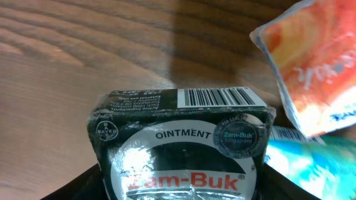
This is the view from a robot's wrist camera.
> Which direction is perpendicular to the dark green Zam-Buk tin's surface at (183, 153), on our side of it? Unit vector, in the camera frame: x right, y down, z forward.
[-0.03, 0.30, -0.95]
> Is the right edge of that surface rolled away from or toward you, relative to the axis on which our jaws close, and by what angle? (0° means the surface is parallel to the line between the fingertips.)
2 degrees toward.
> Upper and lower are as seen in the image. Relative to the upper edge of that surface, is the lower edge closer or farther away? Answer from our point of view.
Farther away.
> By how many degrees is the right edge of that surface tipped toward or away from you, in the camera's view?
1 degree toward.
